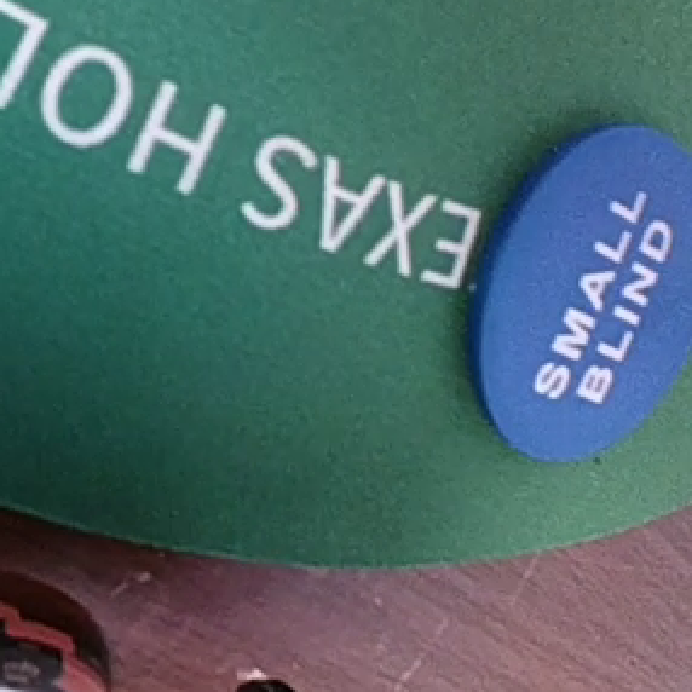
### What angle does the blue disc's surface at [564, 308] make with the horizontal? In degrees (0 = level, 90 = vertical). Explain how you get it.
Normal (right, down, forward): x=0.42, y=0.36, z=-0.83
Up: x=0.44, y=0.39, z=-0.80
Result: 3 deg

